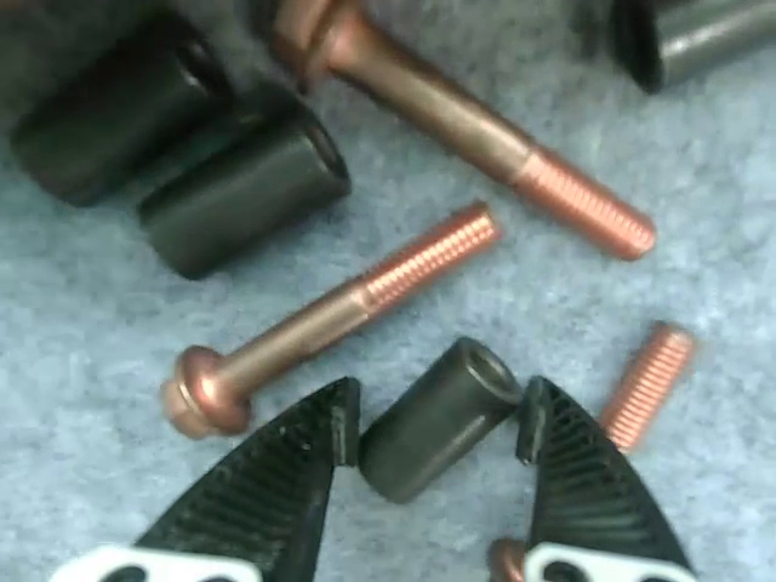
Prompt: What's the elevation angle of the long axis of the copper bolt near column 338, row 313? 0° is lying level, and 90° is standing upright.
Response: 4°

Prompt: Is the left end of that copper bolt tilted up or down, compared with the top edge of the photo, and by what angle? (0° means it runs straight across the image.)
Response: 32° down

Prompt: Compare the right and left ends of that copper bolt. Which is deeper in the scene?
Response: left

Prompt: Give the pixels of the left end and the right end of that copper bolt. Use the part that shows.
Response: column 169, row 420 and column 492, row 216

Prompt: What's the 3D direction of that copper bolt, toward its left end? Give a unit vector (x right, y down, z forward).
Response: [-0.83, 0.52, 0.21]

